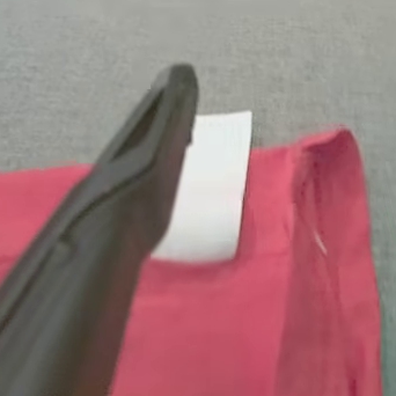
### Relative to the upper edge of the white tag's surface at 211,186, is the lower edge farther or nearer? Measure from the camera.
Nearer

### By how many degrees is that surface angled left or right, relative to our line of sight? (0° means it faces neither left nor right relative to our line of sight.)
Left by 3°

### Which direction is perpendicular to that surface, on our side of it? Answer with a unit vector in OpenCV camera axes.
(-0.06, -0.68, -0.73)

